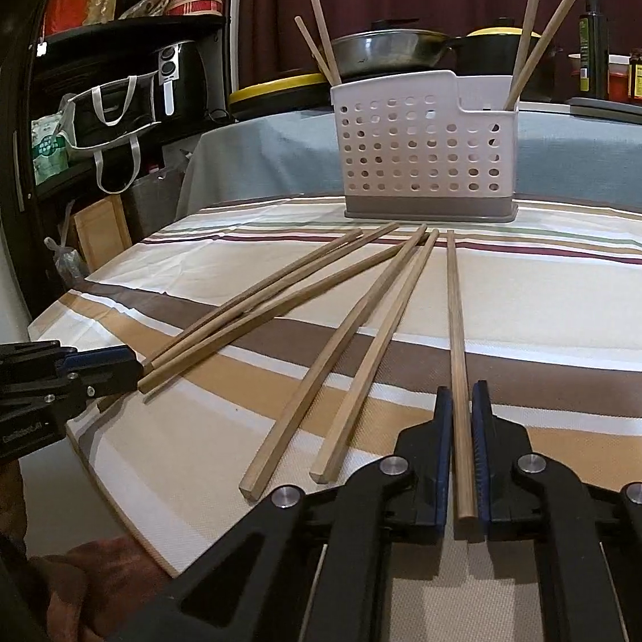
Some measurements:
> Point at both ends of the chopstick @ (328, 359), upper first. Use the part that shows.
(426, 226) and (243, 496)
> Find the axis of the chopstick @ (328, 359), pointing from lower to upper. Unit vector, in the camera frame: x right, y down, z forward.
x=0.47, y=-0.55, z=0.70
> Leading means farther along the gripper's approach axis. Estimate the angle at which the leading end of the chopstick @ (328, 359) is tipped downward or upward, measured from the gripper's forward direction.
17° up
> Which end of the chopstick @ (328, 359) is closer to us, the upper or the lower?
lower
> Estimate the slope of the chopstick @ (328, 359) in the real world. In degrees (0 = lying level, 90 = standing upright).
1°
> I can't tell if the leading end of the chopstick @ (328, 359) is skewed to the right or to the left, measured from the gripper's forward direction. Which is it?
right
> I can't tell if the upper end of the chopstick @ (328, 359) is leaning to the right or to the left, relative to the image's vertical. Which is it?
right
